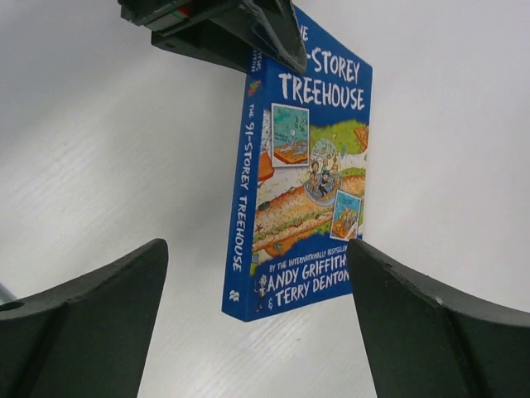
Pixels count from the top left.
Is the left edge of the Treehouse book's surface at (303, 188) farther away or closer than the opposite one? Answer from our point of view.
Closer

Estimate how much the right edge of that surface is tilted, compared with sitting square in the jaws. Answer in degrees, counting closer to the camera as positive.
-45

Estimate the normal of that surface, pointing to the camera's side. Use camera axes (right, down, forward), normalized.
(0.72, 0.01, -0.69)

